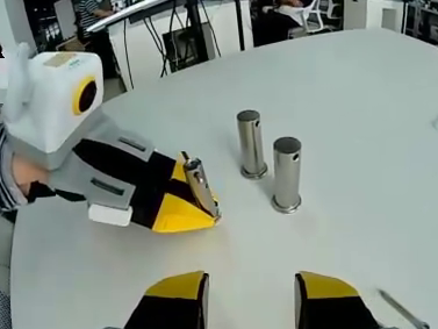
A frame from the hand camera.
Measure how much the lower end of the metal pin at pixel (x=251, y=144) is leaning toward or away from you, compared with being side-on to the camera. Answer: away from me by 38 degrees
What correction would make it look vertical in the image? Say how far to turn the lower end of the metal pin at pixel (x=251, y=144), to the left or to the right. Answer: turn it to the left by 6 degrees
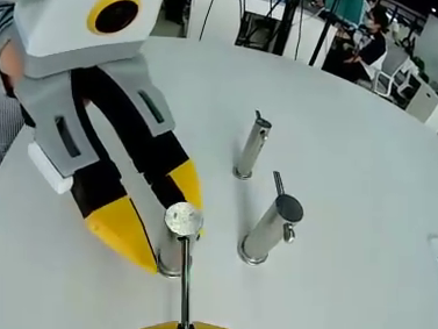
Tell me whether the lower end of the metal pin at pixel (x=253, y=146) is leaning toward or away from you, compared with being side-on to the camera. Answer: away from me
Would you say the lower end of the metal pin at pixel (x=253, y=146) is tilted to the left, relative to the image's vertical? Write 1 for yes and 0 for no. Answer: 1
